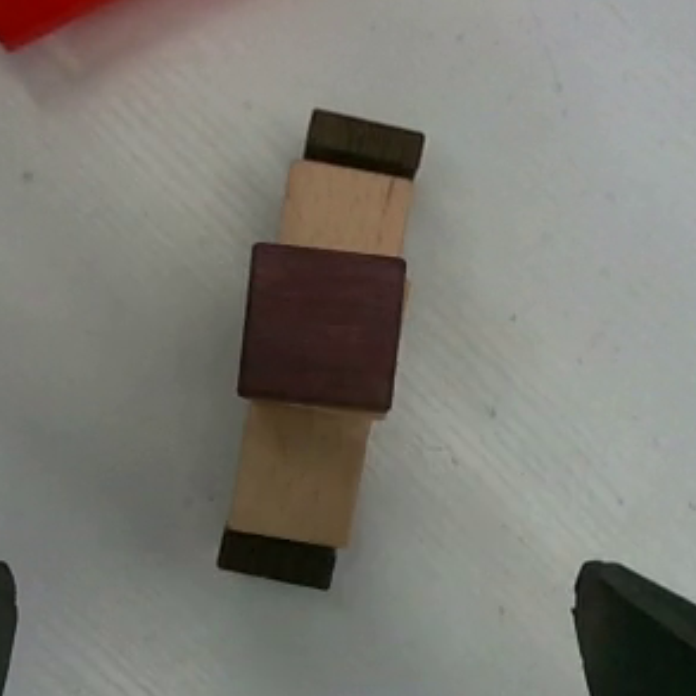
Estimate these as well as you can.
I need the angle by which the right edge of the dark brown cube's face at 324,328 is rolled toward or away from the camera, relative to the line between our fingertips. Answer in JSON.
{"direction": "away", "degrees": 1}
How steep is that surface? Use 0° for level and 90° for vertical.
3 degrees
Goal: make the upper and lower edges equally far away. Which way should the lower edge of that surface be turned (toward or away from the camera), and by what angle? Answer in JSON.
{"turn": "away", "degrees": 6}
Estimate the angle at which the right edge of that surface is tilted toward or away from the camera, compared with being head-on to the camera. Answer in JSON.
{"direction": "away", "degrees": 2}
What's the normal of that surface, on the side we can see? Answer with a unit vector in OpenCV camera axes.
x=0.06, y=-0.08, z=-1.00
